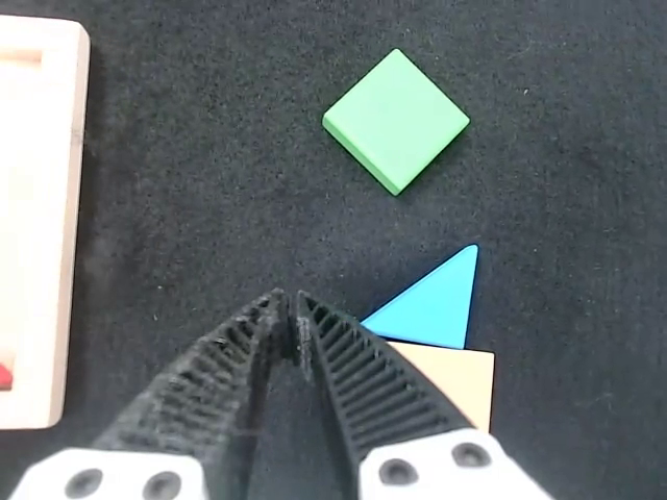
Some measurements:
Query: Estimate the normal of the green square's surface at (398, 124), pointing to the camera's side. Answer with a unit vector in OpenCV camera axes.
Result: (0.11, -0.13, -0.99)
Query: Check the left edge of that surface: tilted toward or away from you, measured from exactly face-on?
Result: toward me
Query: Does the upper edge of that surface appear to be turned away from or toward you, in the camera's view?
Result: away from me
